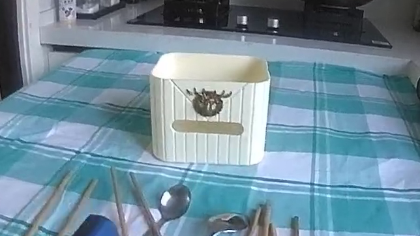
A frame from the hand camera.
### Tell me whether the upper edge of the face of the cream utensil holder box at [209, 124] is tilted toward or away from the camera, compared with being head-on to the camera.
Toward

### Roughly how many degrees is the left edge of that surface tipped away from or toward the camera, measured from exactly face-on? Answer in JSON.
{"direction": "away", "degrees": 4}

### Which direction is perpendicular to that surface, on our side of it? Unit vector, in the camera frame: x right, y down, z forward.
[-0.07, 0.43, -0.90]

